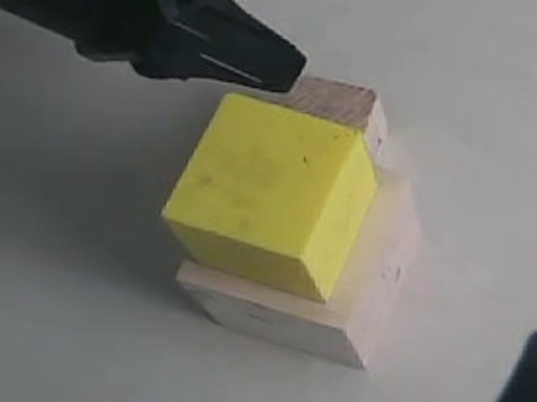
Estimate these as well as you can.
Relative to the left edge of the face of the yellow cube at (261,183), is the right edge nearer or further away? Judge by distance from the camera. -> Nearer
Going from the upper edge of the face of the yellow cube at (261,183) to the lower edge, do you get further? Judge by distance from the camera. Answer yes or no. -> No
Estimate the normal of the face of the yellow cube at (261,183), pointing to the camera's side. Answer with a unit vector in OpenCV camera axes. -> [-0.22, -0.38, -0.90]
